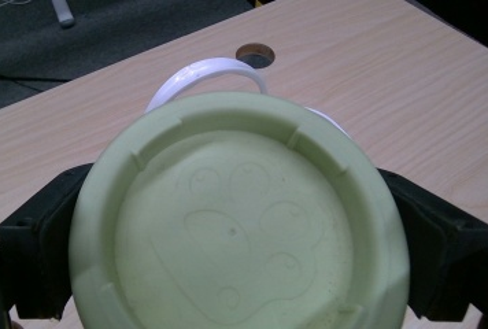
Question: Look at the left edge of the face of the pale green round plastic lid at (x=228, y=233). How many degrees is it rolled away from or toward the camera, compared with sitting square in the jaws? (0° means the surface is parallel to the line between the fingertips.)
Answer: away by 1 degree

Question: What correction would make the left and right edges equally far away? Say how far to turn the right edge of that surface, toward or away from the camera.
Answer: turn it toward the camera by 5 degrees

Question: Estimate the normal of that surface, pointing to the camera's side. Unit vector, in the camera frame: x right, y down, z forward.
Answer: (0.13, -0.31, -0.94)

